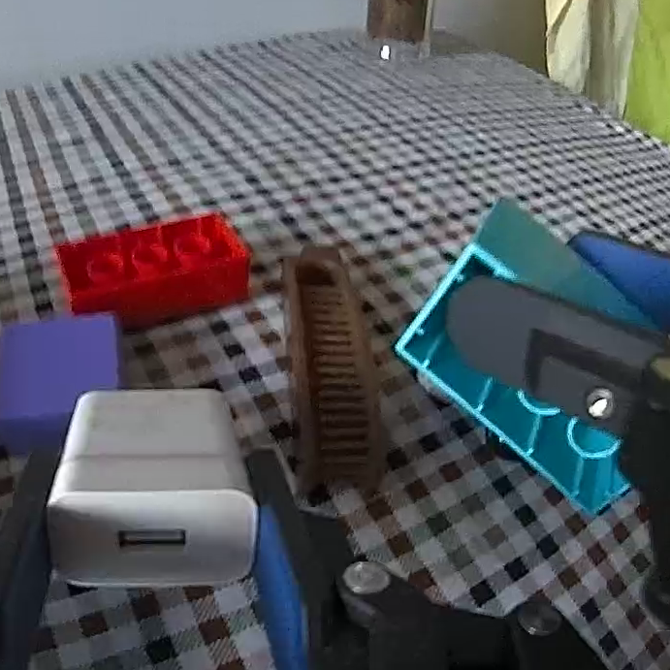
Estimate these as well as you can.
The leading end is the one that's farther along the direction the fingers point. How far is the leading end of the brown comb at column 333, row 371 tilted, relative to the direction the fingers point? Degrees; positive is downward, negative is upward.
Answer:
-27
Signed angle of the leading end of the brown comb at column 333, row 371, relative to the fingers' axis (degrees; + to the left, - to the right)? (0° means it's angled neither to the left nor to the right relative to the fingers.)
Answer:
-6
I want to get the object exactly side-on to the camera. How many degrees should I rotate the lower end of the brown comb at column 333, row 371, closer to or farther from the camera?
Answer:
turn it farther from the camera by 44°
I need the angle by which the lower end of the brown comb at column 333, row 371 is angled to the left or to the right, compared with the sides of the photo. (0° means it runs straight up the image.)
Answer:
to the right by 9°
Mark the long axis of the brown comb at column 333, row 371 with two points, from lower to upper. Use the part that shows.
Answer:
column 350, row 497 and column 311, row 246
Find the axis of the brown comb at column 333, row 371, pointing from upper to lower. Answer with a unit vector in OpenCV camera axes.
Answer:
x=0.13, y=0.70, z=-0.70
